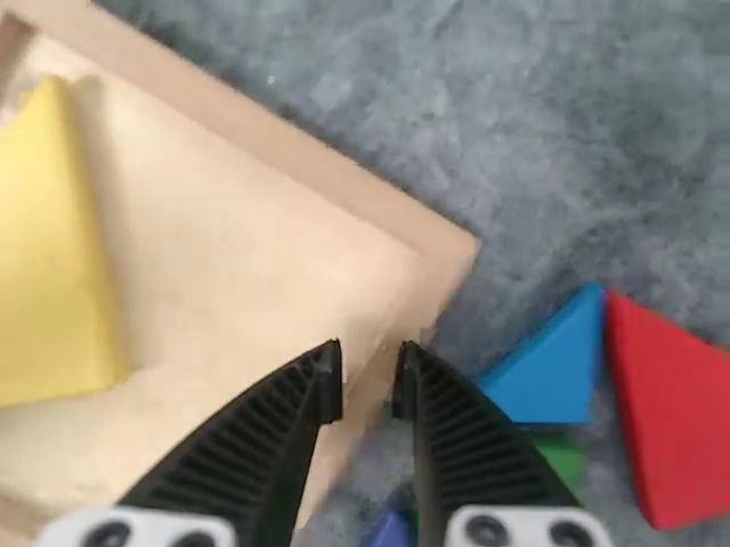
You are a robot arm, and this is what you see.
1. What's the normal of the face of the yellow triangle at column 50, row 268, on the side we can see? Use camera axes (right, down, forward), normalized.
(-0.01, 0.17, -0.98)
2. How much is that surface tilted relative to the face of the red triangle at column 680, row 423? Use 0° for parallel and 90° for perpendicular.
4°.
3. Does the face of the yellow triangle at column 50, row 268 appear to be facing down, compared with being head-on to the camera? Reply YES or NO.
YES
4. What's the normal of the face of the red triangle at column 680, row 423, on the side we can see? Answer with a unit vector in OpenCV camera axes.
(0.06, 0.20, -0.98)
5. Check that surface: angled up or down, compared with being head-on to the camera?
Down.
